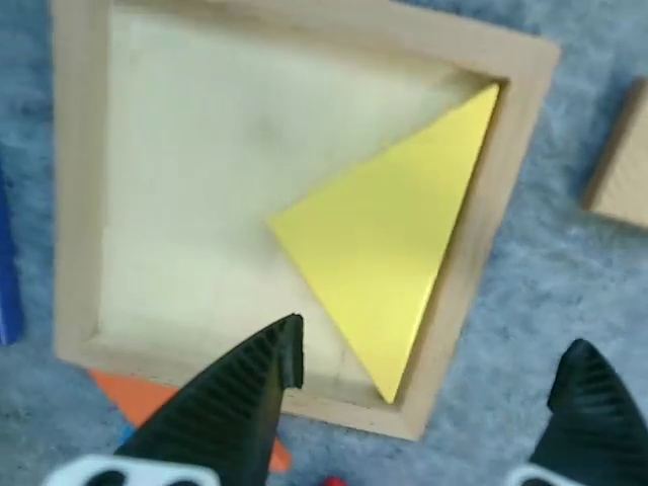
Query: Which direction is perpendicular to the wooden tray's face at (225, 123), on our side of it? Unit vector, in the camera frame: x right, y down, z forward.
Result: [-0.20, 0.29, -0.94]
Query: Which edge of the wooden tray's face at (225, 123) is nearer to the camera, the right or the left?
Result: Right
